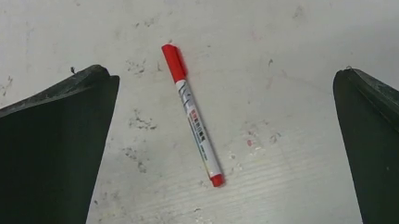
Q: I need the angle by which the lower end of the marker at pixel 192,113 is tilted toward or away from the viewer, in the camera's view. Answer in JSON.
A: {"direction": "toward", "degrees": 21}
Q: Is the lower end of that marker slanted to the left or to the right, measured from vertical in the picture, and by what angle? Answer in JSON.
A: {"direction": "right", "degrees": 19}
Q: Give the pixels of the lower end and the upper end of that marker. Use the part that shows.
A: 218,186 and 168,44
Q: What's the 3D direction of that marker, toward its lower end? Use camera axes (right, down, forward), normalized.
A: x=0.33, y=0.88, z=-0.34
